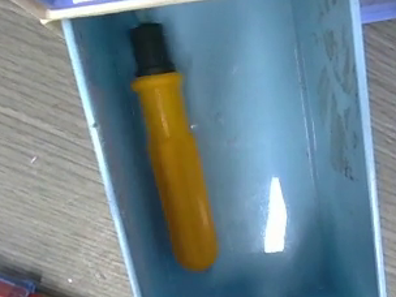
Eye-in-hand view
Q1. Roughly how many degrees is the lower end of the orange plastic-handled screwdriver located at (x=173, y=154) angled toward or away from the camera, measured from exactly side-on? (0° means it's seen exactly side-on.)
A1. Away from the camera by 5 deg.

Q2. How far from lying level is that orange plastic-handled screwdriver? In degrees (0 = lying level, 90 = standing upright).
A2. 2 deg.

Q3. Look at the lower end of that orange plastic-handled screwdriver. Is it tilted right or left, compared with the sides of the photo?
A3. Right.

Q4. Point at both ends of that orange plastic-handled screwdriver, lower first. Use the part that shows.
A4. (x=202, y=270) and (x=141, y=24)

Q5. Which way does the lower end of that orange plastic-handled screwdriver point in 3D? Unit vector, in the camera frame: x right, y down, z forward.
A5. (0.22, 0.97, 0.09)

